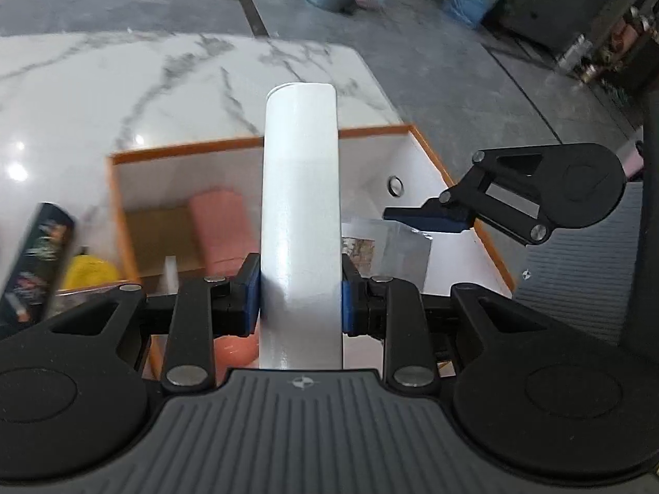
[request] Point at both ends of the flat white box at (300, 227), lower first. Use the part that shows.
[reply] (301, 370) and (298, 83)
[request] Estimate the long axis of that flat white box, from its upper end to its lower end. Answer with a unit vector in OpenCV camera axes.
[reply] x=0.02, y=1.00, z=-0.09
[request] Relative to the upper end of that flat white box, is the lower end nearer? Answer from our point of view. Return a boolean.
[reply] True
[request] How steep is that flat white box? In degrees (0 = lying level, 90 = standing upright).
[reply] 21°
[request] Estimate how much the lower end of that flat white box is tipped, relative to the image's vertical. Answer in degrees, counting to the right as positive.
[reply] 1
